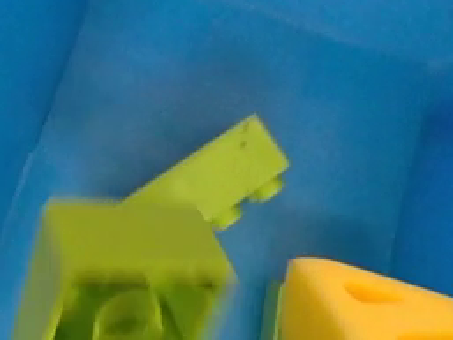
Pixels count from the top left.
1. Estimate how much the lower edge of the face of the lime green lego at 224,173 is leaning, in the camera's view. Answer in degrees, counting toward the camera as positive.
4
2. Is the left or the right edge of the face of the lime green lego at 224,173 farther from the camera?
right
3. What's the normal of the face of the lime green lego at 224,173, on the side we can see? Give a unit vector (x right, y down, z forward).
(0.14, -0.08, -0.99)
